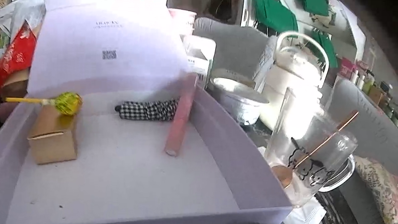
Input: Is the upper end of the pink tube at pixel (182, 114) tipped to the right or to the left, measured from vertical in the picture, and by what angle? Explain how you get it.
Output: Ends: upper (192, 73); lower (170, 155)
Result: 15° right
